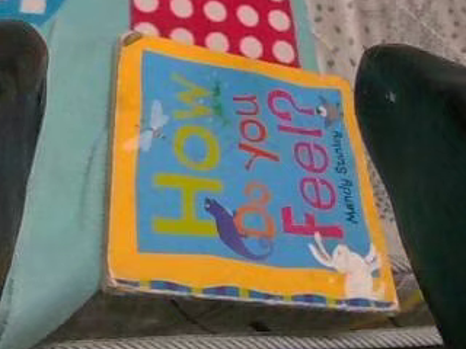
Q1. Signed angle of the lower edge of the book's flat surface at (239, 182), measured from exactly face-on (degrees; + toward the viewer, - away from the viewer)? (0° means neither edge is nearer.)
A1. 24

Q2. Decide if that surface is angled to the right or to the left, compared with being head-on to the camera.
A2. Right.

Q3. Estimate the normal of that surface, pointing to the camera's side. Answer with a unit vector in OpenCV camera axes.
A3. (0.46, -0.37, -0.81)

